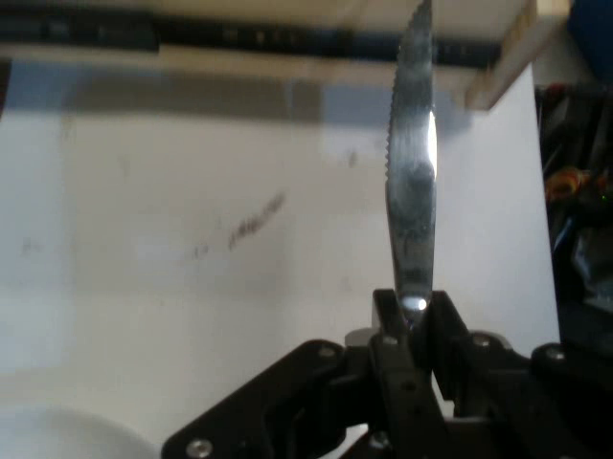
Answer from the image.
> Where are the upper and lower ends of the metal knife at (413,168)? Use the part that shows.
(417,0) and (410,325)
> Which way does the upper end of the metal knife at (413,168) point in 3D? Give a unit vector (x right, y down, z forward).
(0.01, -1.00, -0.07)
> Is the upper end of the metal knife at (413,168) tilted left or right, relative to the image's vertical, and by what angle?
1 degree right
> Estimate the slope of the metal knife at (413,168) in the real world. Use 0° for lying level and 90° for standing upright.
21 degrees
